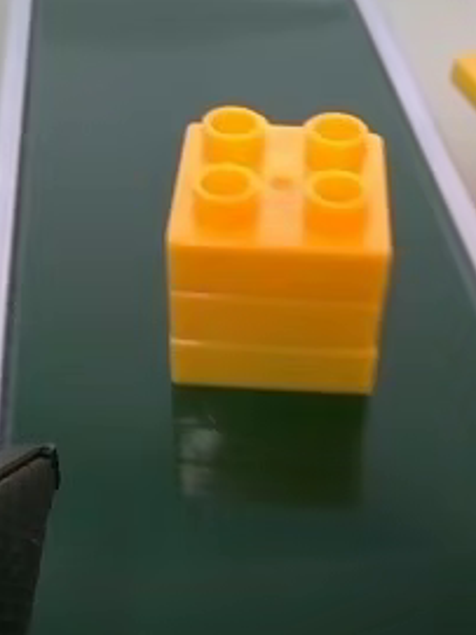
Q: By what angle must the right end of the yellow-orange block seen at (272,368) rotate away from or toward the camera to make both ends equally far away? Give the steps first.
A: Ends: right (375,374); left (168,361)
Axis, left to right (right, down, forward): [1.00, 0.06, -0.07]
Result: Turn it away from the camera by 2 degrees
